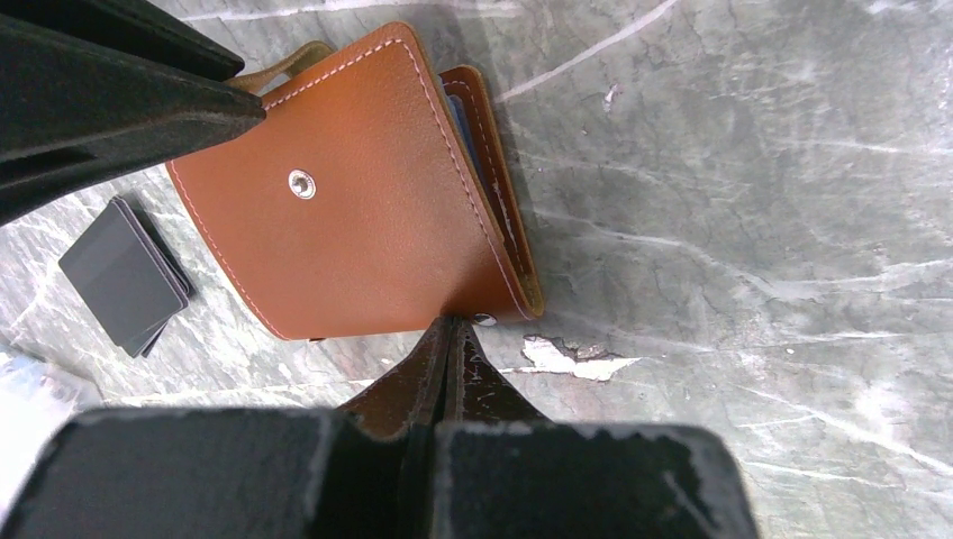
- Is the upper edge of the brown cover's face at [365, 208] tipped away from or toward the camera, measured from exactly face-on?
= Toward.
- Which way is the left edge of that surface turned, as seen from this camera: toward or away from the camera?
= Away.
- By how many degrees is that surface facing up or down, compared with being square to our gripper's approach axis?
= Up by 18 degrees.
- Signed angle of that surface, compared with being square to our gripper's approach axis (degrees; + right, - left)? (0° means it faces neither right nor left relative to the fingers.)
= -19
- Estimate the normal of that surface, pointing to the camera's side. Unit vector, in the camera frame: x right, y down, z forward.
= (-0.32, 0.50, -0.80)
